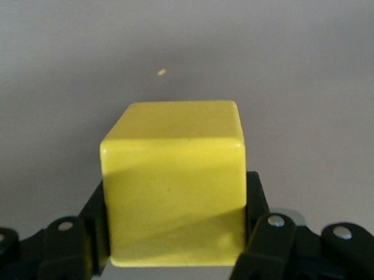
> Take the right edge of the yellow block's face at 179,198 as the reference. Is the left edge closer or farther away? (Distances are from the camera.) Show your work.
Normal (right, down, forward): [-0.11, 0.37, -0.92]
Result: Farther away
